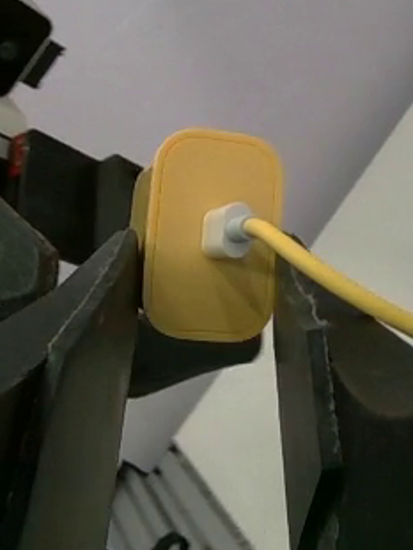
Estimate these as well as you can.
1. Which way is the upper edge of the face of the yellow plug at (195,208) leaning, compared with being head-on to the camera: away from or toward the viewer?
away from the viewer
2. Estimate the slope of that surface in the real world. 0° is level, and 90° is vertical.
78°
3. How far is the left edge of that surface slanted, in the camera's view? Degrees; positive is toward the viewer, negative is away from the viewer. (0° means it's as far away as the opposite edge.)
14
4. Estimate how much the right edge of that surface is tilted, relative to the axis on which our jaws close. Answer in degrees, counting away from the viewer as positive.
17
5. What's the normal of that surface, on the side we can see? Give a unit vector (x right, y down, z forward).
(0.25, -0.07, -0.97)
